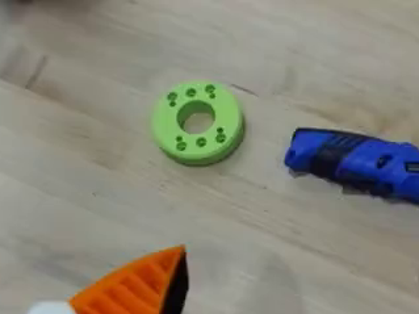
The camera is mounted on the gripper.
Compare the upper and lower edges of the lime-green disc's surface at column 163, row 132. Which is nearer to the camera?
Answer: Lower
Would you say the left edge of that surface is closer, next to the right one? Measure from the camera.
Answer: Nope
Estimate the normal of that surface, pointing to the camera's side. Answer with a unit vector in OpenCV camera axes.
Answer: x=-0.16, y=-0.45, z=-0.88
